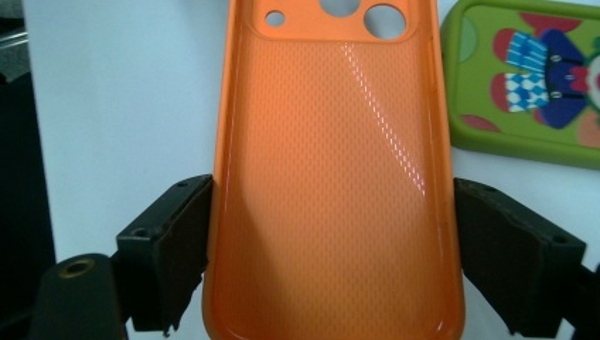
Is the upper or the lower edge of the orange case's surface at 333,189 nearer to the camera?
The lower edge
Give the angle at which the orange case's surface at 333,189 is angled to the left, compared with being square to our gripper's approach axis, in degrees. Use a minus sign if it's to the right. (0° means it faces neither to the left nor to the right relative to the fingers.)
-1
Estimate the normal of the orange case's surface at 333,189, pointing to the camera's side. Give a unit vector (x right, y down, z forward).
x=0.02, y=-0.27, z=-0.96
